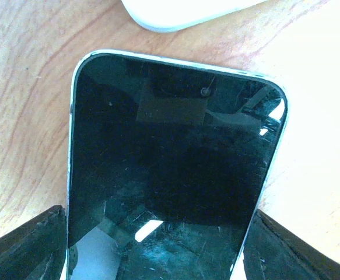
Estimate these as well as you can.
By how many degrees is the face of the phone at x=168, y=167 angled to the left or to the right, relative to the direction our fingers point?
left by 3°
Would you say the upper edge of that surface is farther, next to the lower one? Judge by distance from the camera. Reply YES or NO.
NO
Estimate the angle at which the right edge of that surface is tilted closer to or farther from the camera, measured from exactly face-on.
0°
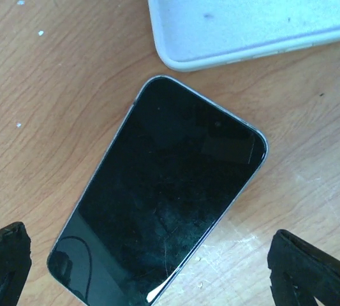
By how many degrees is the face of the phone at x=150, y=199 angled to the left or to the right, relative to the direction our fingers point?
left by 16°
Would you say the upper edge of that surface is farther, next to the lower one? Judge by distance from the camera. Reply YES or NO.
NO
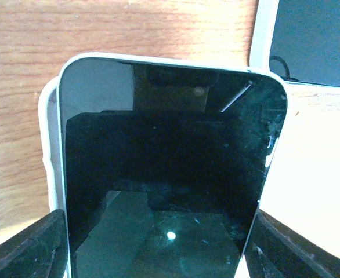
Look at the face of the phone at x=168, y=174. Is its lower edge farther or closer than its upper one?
farther
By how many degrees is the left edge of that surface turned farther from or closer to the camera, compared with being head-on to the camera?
closer by 3°
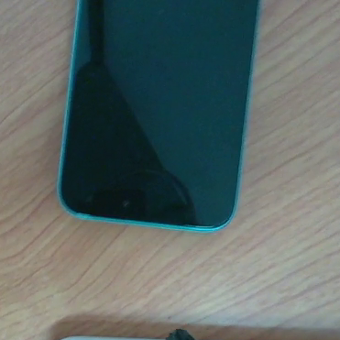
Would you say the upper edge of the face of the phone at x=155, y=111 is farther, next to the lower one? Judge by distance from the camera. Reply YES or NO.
YES
